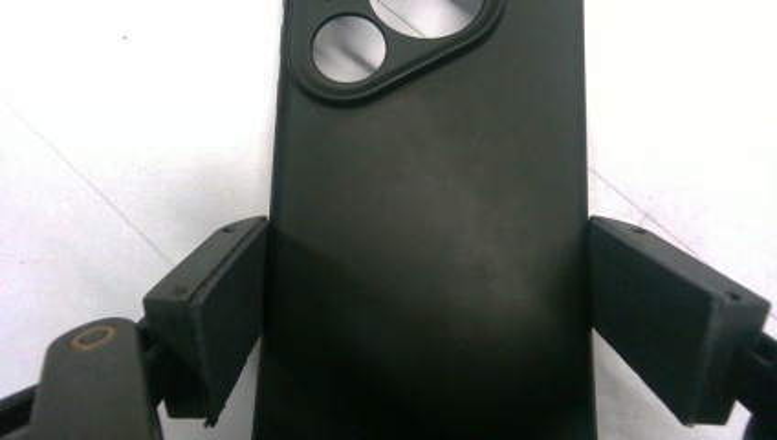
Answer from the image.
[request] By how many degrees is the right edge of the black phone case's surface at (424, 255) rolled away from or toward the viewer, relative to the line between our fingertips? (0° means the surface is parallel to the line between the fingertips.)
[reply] Toward the viewer by 1°
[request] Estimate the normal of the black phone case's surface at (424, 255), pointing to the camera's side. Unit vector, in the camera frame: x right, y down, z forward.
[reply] (-0.01, -0.10, -1.00)
